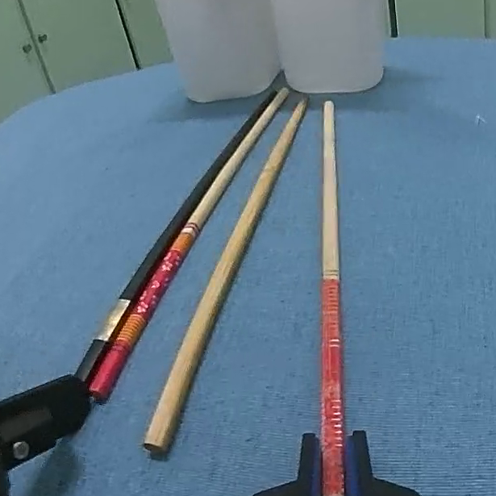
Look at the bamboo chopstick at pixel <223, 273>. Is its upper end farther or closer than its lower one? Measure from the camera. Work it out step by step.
Ends: upper <306, 99>; lower <152, 453>
Axis, lower to upper (right, down, forward): (0.26, -0.63, 0.73)
Result: farther

